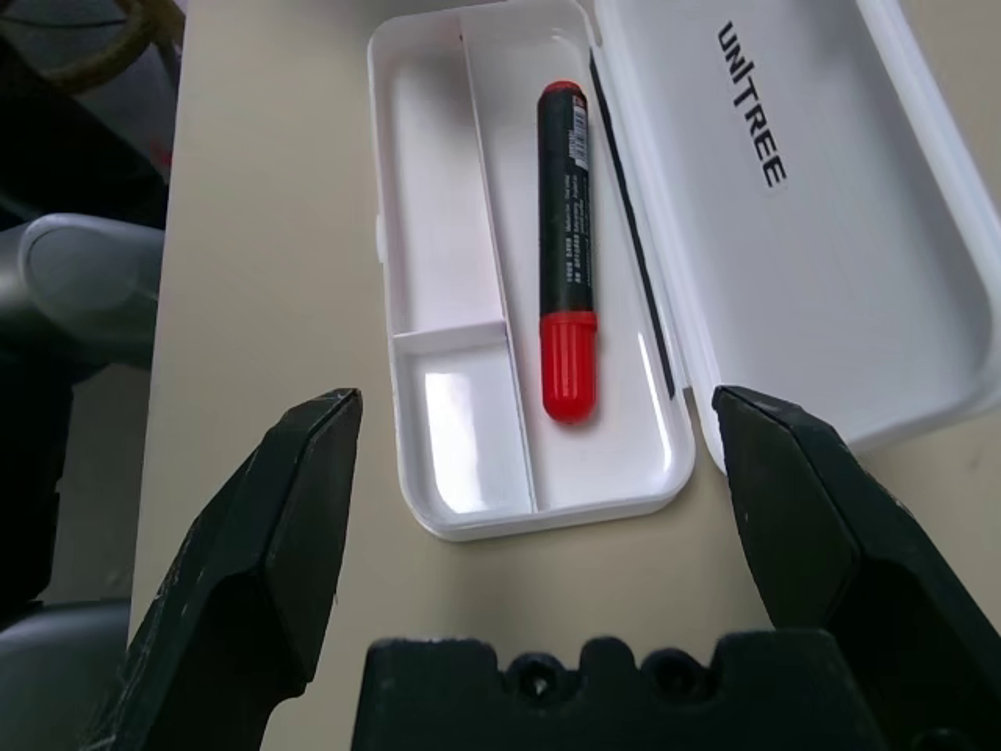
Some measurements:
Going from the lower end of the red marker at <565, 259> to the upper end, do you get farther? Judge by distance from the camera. yes
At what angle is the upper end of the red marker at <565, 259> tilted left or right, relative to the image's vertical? 1° left
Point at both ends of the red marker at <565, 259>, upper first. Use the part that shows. <561, 81> and <569, 423>
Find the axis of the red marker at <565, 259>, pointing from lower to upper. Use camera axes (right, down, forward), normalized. x=0.02, y=-0.95, z=0.31
